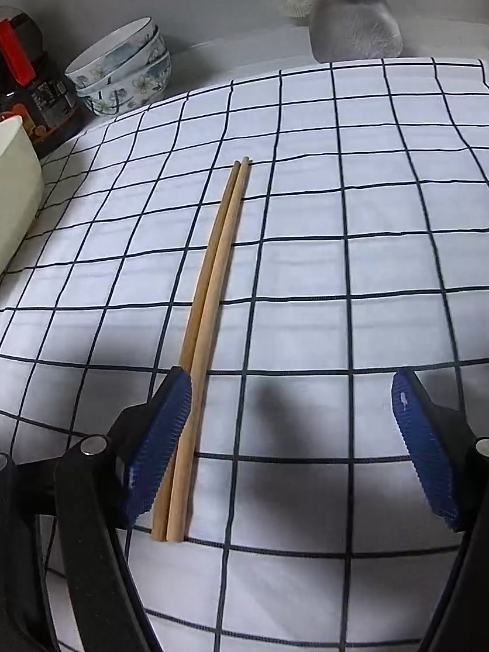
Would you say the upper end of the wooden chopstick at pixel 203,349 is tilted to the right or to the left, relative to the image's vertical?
right
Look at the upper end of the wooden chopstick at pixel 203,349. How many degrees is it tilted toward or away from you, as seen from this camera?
away by 31°
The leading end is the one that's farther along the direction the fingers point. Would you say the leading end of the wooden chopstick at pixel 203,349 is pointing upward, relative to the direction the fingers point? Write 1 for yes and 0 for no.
1
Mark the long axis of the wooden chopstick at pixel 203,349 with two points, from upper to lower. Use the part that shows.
247,158 and 175,541
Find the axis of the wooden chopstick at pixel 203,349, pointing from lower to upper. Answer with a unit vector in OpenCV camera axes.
x=0.13, y=-0.88, z=0.46
